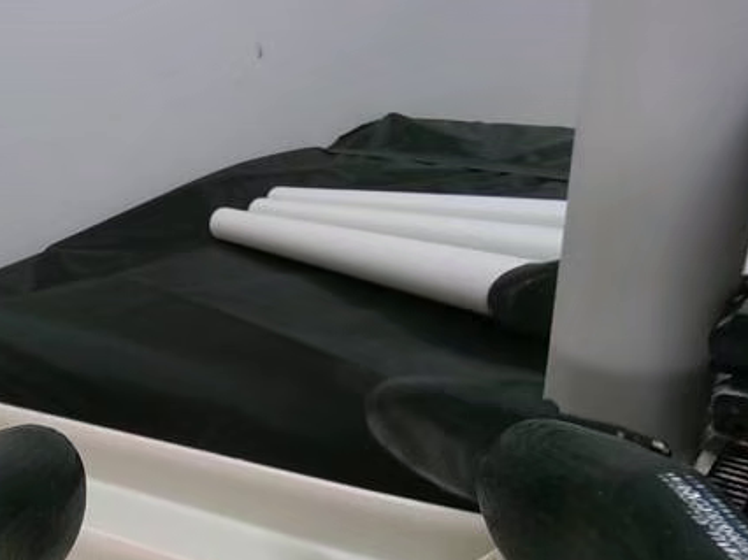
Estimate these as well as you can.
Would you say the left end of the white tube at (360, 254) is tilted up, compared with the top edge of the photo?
Yes
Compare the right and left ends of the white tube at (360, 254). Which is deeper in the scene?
Left
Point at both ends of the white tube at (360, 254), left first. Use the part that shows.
(211, 220) and (516, 291)
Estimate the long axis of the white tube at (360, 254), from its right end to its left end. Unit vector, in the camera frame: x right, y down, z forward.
x=-0.76, y=-0.21, z=0.62
